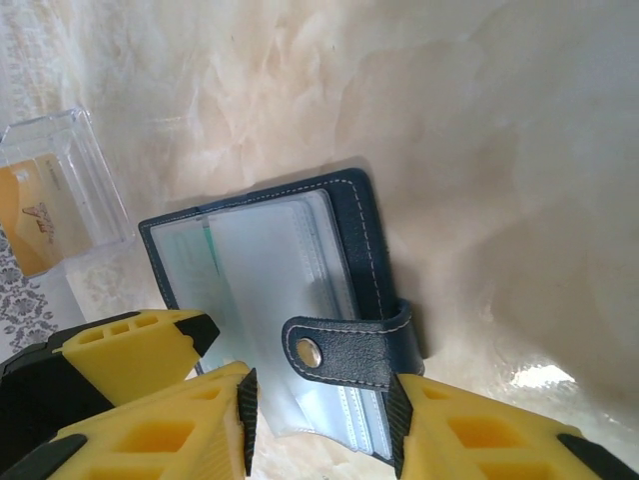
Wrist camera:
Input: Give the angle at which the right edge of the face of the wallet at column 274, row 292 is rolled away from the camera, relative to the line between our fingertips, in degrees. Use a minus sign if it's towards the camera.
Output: -43
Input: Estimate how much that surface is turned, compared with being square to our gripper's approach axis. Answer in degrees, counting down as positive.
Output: -1
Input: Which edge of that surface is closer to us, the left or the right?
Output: Right.
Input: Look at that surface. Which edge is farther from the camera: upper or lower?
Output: Lower.
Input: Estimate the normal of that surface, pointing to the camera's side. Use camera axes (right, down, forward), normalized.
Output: x=-0.69, y=0.29, z=-0.67
